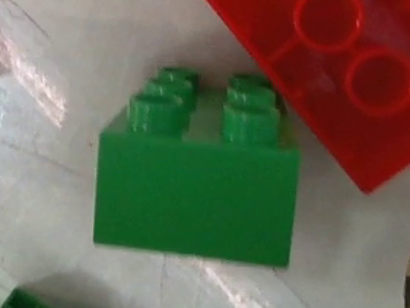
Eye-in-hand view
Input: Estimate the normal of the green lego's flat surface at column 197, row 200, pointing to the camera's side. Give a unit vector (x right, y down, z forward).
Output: x=-0.07, y=0.27, z=-0.96
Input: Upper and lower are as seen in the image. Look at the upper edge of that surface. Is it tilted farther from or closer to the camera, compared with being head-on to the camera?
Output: closer
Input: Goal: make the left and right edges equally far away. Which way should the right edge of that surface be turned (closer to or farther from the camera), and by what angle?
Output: turn it farther from the camera by 5°
